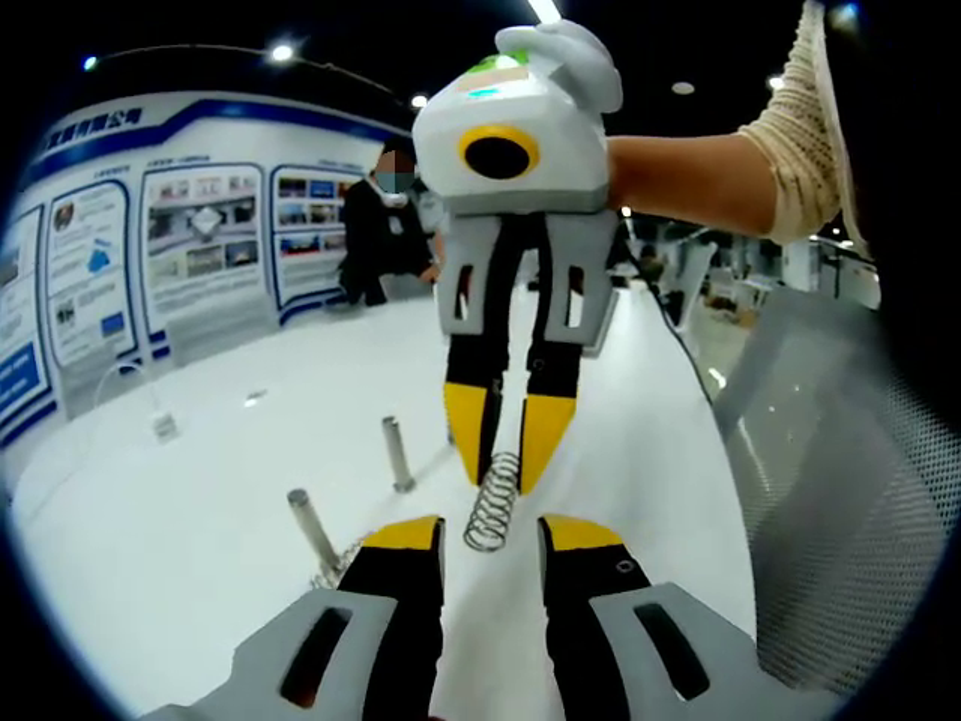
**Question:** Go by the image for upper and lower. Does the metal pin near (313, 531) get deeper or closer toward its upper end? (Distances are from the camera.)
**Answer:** Closer.

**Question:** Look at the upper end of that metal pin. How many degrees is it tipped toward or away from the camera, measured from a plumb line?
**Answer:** 0 degrees.

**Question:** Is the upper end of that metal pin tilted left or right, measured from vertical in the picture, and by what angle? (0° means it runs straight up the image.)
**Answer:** Left by 27 degrees.

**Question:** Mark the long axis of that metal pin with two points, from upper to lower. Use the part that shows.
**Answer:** (294, 489) and (336, 572)

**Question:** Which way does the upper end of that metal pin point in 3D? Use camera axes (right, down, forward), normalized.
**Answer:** [-0.05, -0.96, -0.29]

